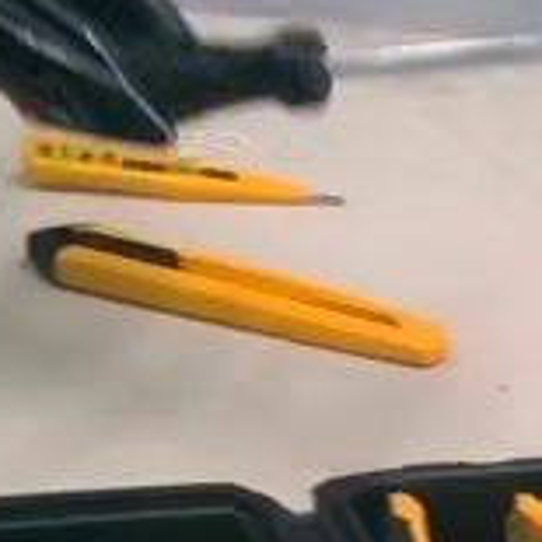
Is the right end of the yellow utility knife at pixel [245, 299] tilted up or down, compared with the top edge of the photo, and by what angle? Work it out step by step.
Ends: right [450, 348]; left [26, 247]
Result: down by 13 degrees

